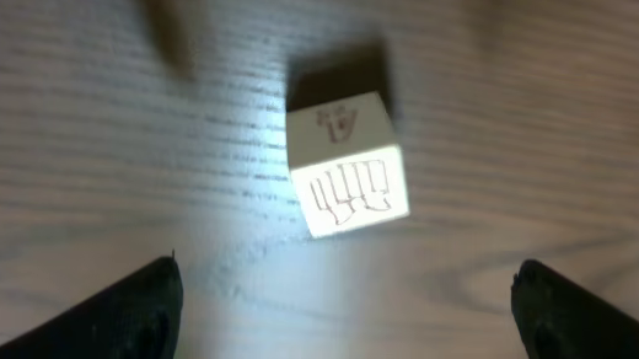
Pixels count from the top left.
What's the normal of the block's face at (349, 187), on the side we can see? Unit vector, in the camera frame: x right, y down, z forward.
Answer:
[0.11, 0.63, -0.77]
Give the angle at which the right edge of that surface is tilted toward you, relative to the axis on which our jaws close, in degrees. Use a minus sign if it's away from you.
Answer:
-10
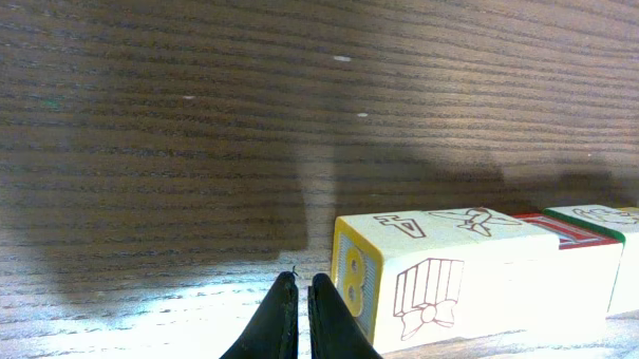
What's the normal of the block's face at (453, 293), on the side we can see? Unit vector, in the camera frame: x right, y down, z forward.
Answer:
[0.32, 0.24, -0.92]
